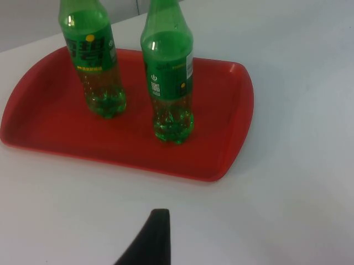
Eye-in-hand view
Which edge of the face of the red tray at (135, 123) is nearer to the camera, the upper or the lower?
Lower
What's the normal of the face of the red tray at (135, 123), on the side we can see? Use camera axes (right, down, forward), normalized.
[-0.04, -0.66, -0.75]
